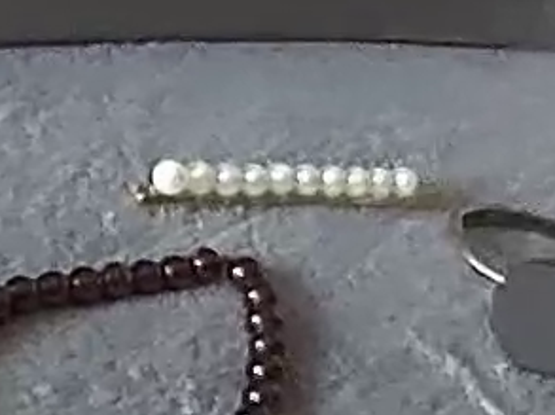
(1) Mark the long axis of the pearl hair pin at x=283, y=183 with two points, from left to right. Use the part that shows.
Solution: x=135, y=181 and x=431, y=187
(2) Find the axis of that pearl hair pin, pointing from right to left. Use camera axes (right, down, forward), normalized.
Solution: x=-0.86, y=0.00, z=-0.51
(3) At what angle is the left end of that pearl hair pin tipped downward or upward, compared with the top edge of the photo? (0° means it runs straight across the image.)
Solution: 1 degree up
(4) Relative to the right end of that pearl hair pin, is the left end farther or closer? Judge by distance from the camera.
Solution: closer
